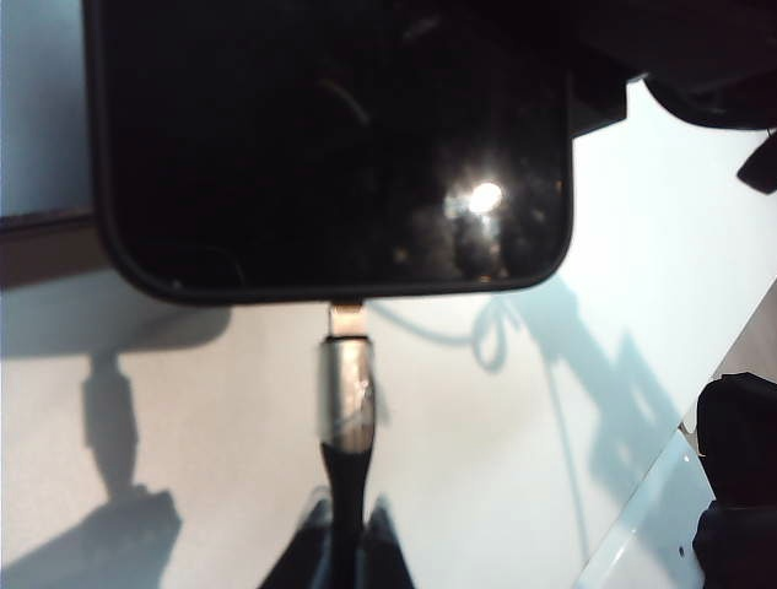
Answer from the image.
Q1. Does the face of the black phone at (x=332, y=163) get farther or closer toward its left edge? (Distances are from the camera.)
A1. Closer.

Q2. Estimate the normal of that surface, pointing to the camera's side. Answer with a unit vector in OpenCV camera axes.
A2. [0.39, 0.05, -0.92]

